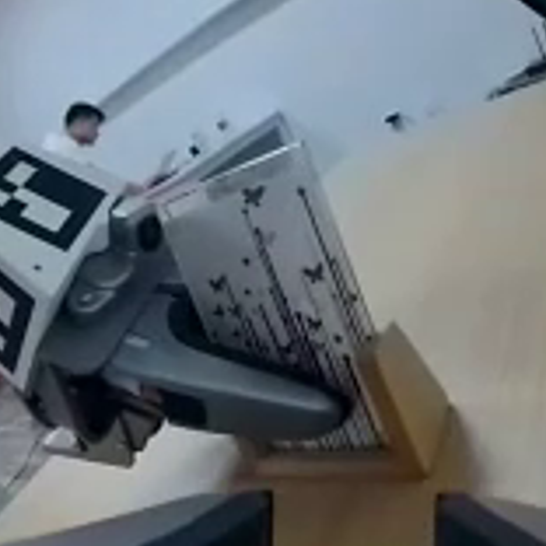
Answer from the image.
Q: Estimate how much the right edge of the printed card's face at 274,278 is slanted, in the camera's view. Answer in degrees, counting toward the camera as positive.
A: 30
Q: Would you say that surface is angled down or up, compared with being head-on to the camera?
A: down
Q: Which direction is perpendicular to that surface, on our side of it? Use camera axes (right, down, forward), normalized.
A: x=-0.47, y=0.32, z=-0.82
